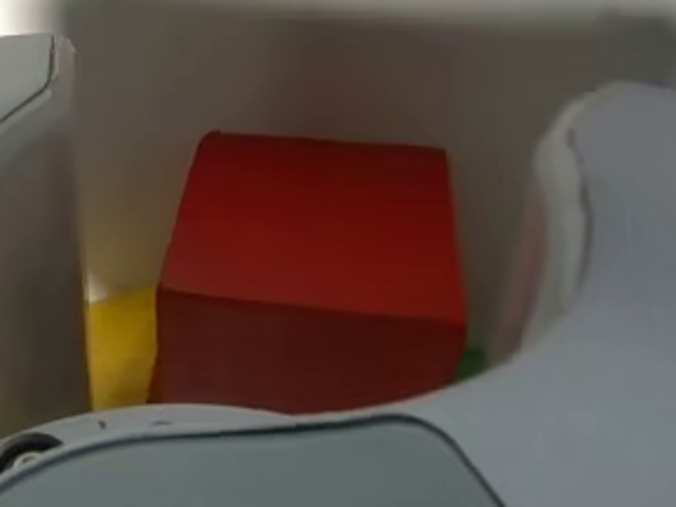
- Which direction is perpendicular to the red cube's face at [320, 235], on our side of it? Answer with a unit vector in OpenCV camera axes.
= (0.13, -0.75, -0.65)
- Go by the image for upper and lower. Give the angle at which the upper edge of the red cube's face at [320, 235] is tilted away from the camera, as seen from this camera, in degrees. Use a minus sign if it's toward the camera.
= 50
